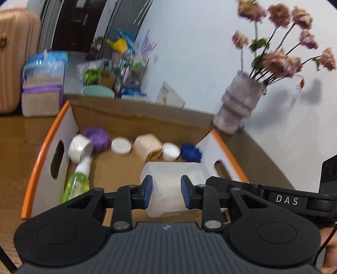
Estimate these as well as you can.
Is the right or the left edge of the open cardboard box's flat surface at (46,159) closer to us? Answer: The left edge
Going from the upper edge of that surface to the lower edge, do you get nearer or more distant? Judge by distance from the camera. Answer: Nearer
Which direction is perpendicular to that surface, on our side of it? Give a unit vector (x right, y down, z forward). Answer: x=0.97, y=-0.11, z=0.23
